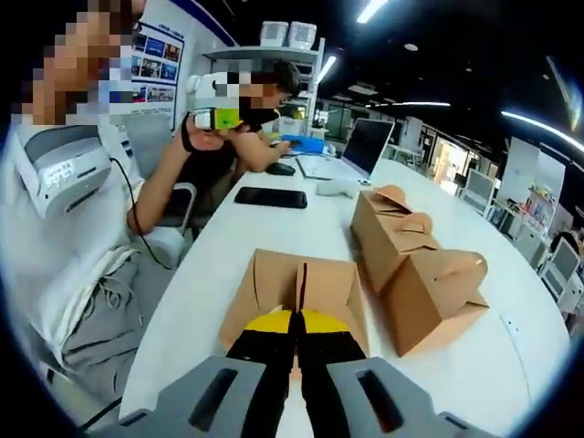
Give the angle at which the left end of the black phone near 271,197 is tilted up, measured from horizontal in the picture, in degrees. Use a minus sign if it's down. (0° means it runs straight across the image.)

6

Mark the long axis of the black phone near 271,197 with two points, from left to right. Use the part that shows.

235,193 and 307,200

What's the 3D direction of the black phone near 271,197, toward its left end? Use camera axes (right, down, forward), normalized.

x=-0.99, y=-0.10, z=-0.01

